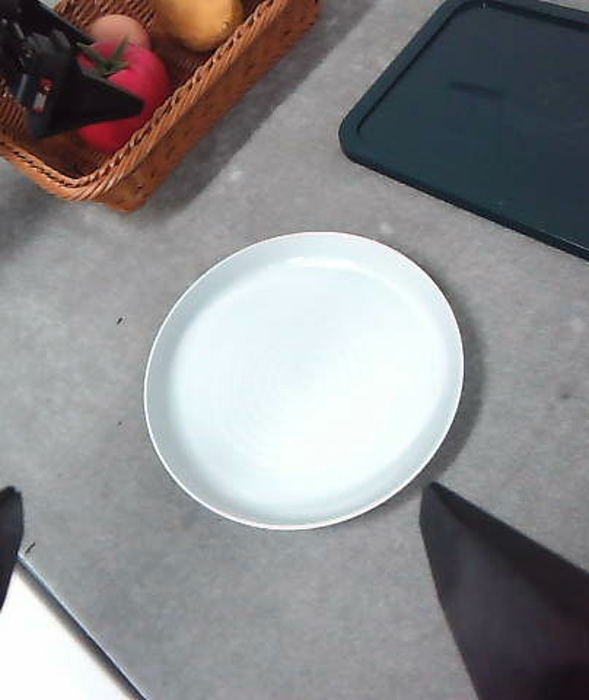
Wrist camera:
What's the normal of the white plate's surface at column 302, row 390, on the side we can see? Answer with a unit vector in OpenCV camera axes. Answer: x=-0.23, y=-0.42, z=-0.88
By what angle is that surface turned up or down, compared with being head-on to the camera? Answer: Up by 22°
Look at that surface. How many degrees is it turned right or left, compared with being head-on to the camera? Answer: Left by 14°
